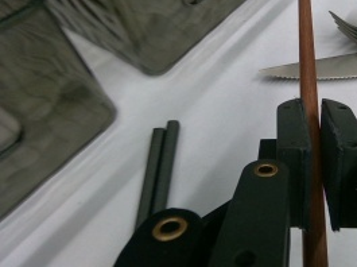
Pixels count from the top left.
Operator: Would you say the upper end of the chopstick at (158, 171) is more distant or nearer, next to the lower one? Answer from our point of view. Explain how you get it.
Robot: Ends: upper (168, 119); lower (147, 228)
Axis, lower to upper (right, down, forward): [0.14, -0.90, 0.40]
Result: More distant
